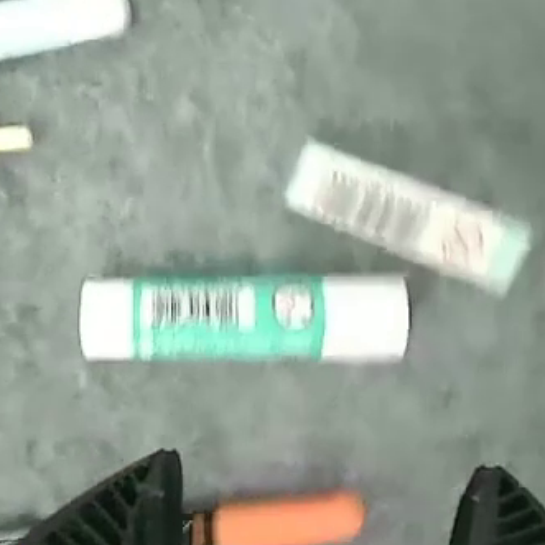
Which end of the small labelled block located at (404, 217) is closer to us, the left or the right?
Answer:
Left
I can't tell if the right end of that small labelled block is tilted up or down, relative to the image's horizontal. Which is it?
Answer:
Down
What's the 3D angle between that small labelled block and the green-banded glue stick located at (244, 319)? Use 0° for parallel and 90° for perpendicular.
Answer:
20°
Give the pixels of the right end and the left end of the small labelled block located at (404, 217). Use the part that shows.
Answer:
(523, 262) and (291, 174)
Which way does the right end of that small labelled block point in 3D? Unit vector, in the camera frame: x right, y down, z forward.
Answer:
(0.93, 0.34, 0.12)
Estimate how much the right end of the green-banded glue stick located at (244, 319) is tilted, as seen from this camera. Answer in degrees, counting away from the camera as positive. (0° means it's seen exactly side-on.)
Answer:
3
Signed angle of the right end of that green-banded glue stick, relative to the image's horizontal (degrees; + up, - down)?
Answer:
0
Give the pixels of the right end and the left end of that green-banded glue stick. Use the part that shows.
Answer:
(408, 319) and (79, 319)
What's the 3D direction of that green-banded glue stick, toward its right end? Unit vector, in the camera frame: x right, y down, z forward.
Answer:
(1.00, 0.01, 0.09)
